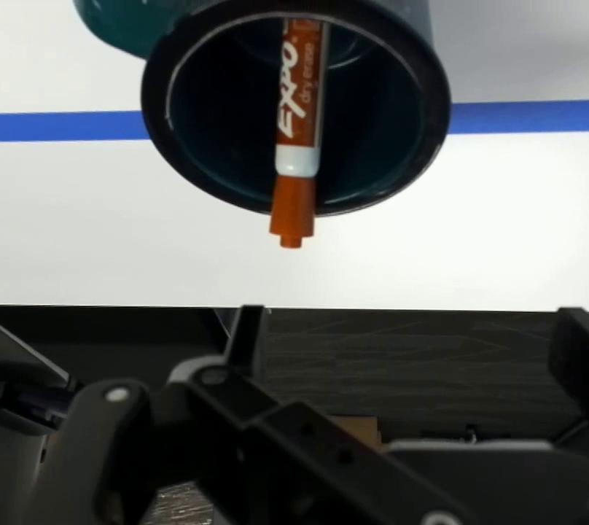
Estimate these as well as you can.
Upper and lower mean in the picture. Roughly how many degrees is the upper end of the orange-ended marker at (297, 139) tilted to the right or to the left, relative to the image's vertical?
4° right
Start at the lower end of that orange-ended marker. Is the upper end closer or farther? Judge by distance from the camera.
closer
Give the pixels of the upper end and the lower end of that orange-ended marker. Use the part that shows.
(305, 19) and (288, 247)
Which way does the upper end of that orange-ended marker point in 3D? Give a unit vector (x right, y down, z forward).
[0.07, -0.93, -0.36]
